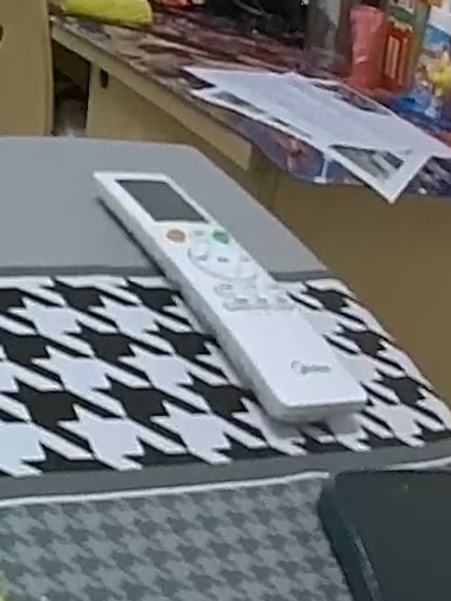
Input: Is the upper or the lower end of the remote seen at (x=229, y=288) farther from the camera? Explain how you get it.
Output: Ends: lower (x=337, y=428); upper (x=106, y=160)
Axis, upper to lower (right, down, forward): [0.49, 0.55, -0.68]
Result: Upper.
